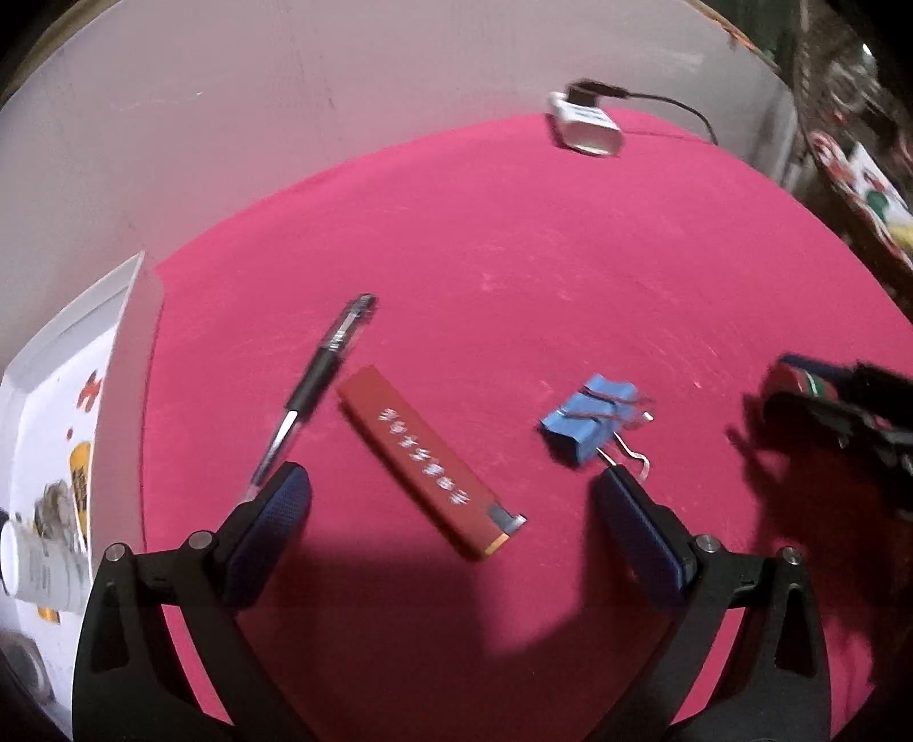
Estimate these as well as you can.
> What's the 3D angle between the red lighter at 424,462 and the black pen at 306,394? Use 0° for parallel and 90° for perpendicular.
62 deg
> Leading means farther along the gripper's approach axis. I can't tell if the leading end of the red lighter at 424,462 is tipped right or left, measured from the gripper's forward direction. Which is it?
left
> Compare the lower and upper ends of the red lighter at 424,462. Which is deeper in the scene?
upper
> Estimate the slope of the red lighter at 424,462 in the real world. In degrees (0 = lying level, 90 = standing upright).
2 deg
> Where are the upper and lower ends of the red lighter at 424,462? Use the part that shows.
350,375 and 502,545
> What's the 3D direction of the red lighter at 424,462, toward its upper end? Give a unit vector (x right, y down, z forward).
x=-0.66, y=-0.60, z=0.45
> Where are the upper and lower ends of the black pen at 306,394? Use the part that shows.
370,292 and 251,501
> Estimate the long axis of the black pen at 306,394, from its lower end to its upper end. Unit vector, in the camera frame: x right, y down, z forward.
x=0.34, y=-0.81, z=0.47
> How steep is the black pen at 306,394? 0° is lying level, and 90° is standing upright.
1 deg
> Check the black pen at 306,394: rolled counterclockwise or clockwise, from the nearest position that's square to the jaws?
clockwise
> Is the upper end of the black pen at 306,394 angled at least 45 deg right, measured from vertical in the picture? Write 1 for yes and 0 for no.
0
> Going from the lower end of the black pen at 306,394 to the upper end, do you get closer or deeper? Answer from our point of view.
deeper
